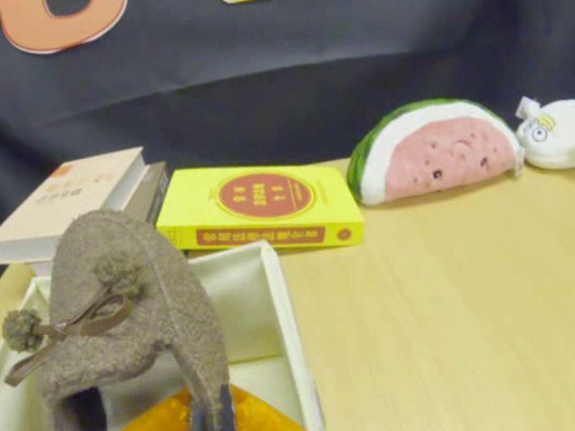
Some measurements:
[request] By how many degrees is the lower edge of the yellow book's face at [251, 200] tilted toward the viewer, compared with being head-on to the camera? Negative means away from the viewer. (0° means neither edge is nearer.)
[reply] 58
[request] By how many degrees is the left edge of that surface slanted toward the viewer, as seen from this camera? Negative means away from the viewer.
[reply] 1
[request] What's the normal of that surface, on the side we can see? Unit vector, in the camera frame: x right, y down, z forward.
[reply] (0.06, -0.82, -0.56)
